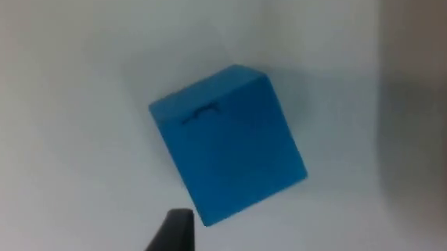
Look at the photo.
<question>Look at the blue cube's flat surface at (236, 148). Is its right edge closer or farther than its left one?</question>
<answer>farther</answer>
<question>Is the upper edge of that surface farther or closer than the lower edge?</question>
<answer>closer</answer>
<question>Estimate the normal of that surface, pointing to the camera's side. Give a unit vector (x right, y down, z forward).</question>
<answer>(0.23, 0.16, -0.96)</answer>
